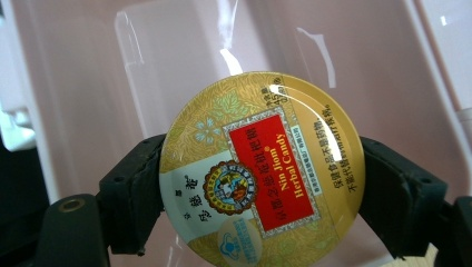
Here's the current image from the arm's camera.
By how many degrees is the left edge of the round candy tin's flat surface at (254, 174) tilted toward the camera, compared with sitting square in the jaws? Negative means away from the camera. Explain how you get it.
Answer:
Normal (right, down, forward): x=0.01, y=0.02, z=-1.00
Line between the fingertips: x=1.00, y=0.01, z=0.01
Result: 0
